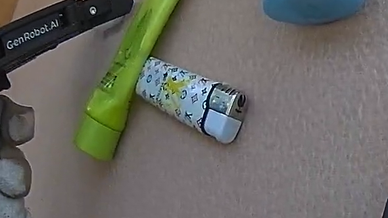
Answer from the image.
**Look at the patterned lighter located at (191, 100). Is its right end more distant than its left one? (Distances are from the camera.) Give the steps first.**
Ends: right (242, 125); left (140, 74)
Axis, left to right (right, down, forward): x=0.58, y=0.28, z=-0.76
Result: No

